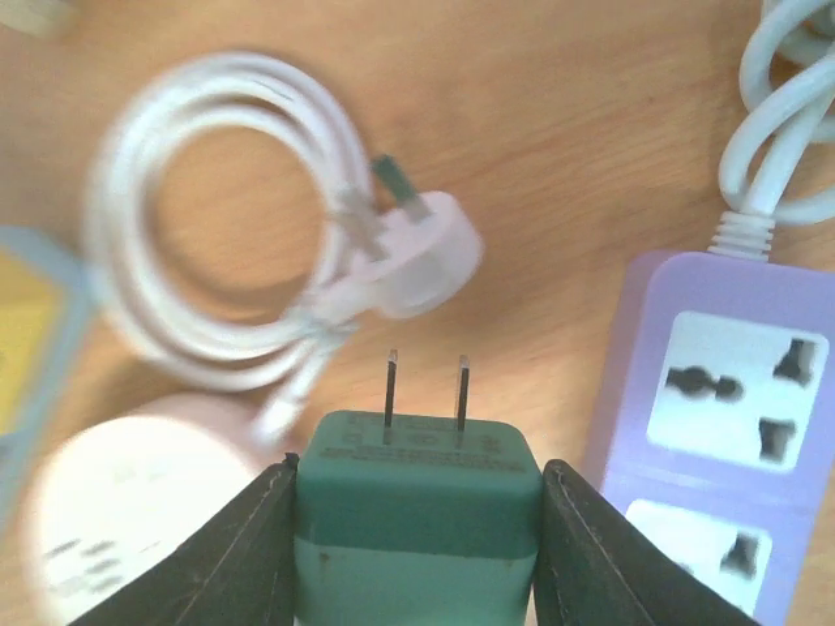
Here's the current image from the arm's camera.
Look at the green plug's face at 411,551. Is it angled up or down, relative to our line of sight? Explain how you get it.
Normal (right, down, forward): (0.00, 0.08, -1.00)
Result: down
